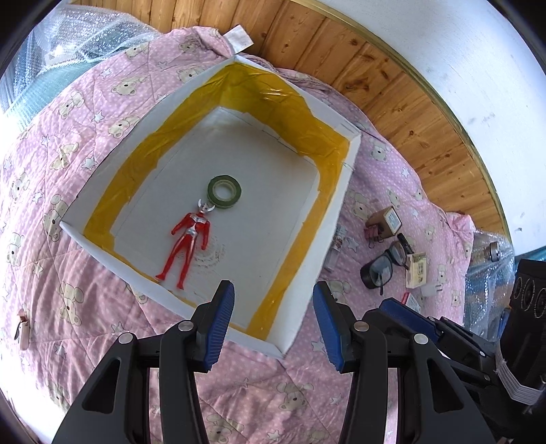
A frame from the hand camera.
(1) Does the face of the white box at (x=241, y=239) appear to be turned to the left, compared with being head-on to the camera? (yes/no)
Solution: no
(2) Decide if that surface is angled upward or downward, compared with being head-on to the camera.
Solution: up
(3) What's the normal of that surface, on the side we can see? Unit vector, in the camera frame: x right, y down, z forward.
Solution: (0.38, -0.27, -0.89)
